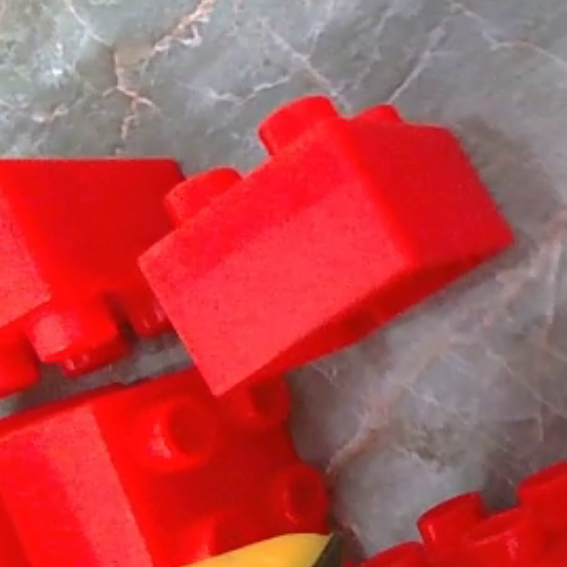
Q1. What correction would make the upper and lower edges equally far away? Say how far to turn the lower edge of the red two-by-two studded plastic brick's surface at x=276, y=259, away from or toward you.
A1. Turn it toward me by 7 deg

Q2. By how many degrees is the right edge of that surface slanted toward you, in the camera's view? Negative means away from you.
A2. 35

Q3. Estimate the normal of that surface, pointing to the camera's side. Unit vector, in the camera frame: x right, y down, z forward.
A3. x=-0.57, y=0.13, z=-0.81

